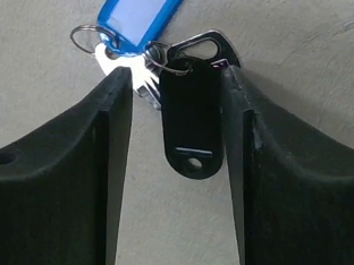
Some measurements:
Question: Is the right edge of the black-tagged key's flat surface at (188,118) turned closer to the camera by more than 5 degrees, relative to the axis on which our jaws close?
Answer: Yes

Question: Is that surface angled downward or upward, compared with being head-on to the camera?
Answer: Down

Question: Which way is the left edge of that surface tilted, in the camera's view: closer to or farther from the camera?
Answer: Farther

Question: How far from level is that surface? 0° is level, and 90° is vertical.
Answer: 5 degrees

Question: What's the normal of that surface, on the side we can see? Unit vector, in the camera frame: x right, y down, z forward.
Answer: x=-0.24, y=0.43, z=-0.87

